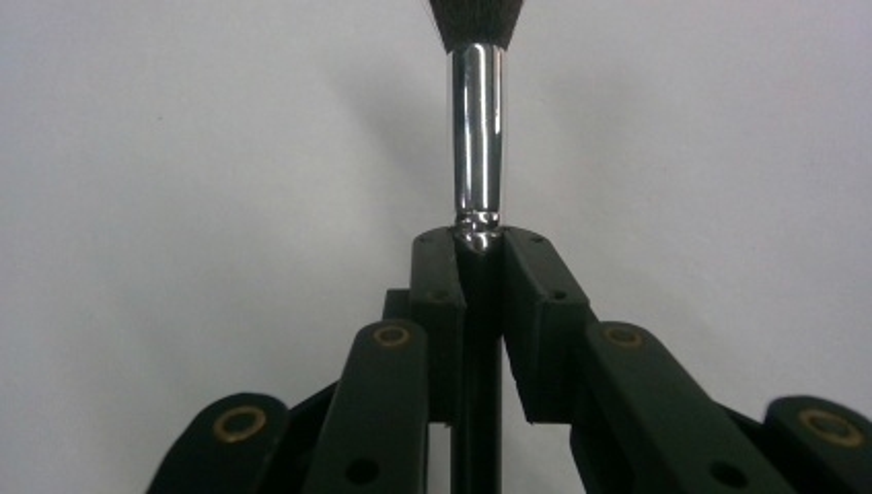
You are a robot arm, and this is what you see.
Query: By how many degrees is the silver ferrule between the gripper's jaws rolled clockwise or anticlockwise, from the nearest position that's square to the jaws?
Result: 2° anticlockwise
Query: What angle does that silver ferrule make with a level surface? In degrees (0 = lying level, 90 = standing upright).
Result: 22°
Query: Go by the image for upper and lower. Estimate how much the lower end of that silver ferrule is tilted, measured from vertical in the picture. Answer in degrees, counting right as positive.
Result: 1
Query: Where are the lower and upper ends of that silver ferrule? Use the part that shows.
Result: 481,250 and 476,43
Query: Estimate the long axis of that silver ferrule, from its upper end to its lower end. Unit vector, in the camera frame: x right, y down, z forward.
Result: [0.03, 0.99, 0.11]
